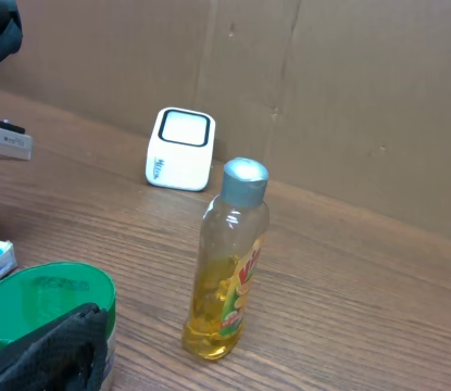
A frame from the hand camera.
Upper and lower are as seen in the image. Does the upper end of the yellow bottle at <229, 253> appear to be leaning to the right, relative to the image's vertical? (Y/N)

Y

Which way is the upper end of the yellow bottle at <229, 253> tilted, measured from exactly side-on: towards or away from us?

towards

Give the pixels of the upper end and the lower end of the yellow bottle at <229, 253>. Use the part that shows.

<248, 159> and <207, 359>

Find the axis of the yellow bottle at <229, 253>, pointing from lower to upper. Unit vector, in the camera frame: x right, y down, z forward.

[0.17, -0.91, -0.37]

